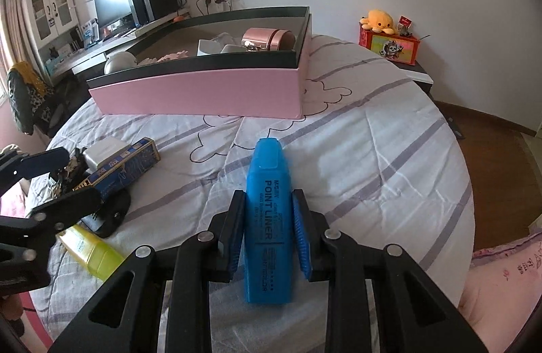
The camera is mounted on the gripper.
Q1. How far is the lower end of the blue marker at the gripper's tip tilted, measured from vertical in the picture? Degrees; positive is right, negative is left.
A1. 0

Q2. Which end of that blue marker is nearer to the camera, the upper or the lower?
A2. lower

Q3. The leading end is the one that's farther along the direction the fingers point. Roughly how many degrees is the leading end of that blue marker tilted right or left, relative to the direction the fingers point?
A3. 0 degrees

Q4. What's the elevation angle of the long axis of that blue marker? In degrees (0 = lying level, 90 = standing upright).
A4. 5 degrees

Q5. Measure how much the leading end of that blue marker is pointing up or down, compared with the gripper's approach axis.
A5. 36 degrees up

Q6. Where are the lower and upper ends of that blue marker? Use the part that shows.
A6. (268, 303) and (267, 138)

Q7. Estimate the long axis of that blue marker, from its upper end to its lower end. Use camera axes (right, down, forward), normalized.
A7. x=0.02, y=0.86, z=-0.51

